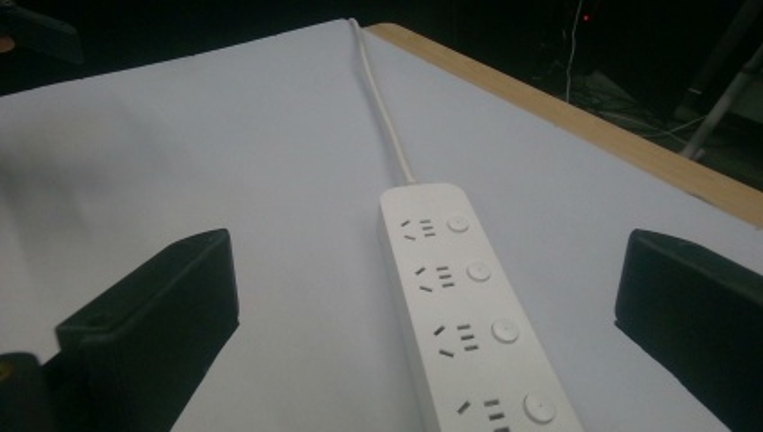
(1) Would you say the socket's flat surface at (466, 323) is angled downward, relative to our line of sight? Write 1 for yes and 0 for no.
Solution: 0
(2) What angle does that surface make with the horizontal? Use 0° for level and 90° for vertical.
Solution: 1°
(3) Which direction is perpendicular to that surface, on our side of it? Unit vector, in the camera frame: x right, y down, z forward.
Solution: (0.04, -0.70, -0.71)
